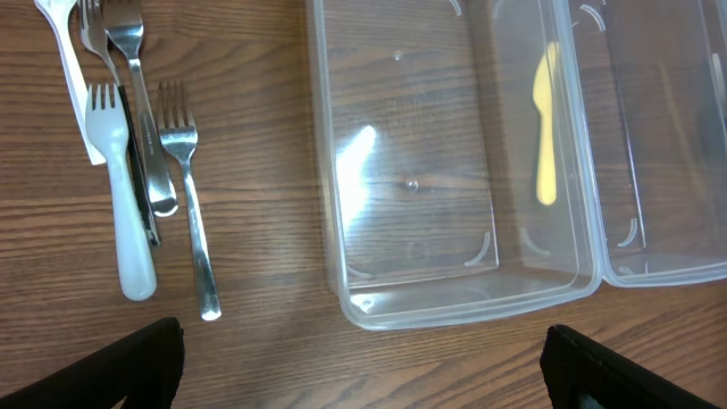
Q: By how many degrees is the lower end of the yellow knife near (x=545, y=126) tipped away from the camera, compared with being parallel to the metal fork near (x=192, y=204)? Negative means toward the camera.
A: 5
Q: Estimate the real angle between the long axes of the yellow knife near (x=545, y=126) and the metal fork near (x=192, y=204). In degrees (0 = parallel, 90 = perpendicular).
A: 11 deg
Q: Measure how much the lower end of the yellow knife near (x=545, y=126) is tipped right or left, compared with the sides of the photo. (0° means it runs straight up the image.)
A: right by 2 deg
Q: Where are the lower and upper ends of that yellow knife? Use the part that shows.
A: (x=548, y=205) and (x=542, y=43)
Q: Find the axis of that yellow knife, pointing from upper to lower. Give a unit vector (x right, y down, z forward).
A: [0.09, 0.99, 0.12]
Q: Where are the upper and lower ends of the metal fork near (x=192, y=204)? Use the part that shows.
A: (x=171, y=83) and (x=212, y=319)
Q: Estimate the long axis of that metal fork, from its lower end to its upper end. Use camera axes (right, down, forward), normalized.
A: [-0.19, -0.98, 0.04]
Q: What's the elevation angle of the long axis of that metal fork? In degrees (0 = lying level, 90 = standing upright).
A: 2 deg
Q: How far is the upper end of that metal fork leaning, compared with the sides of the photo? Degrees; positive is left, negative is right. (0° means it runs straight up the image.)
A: 10
